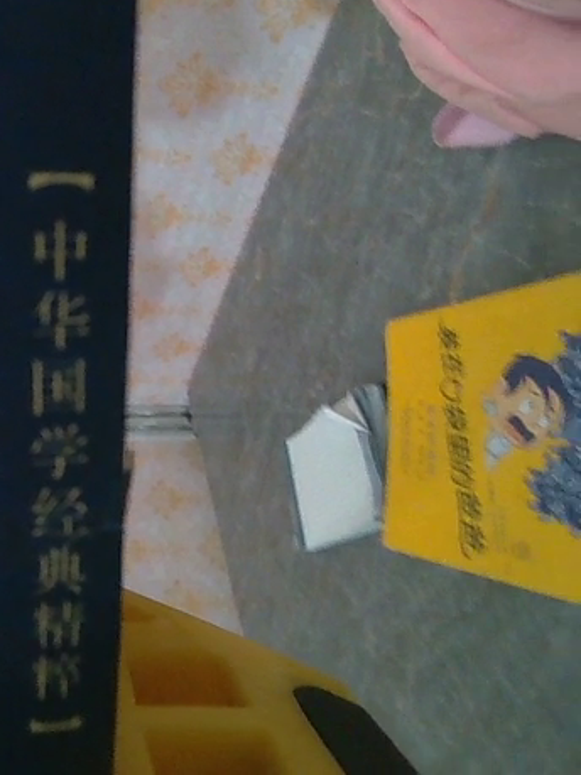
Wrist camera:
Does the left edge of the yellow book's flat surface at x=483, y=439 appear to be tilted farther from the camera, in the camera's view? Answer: Yes
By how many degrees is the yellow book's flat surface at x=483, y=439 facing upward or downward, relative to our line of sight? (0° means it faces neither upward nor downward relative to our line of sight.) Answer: 1 deg up
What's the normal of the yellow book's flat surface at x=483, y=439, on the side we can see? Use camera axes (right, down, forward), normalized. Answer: (-0.89, -0.04, -0.45)
